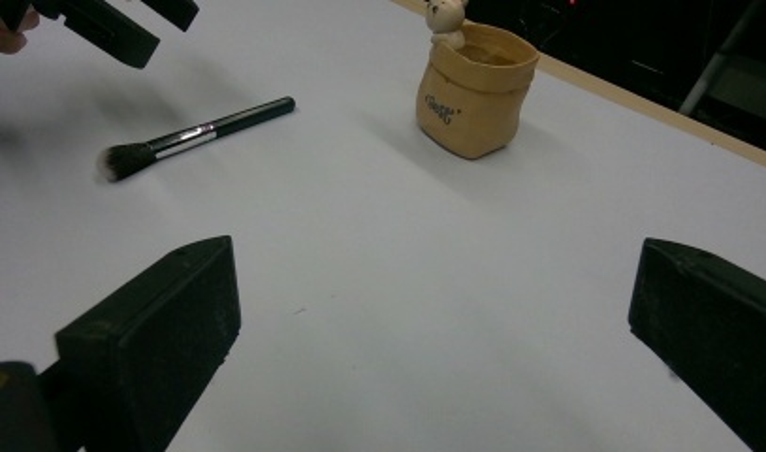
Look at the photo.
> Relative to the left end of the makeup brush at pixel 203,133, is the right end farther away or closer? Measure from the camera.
farther away
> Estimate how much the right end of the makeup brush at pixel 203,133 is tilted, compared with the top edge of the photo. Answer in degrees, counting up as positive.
19
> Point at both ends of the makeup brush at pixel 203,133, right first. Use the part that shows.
294,102 and 99,169
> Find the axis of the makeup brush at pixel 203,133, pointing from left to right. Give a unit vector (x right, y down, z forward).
(0.71, -0.45, 0.54)
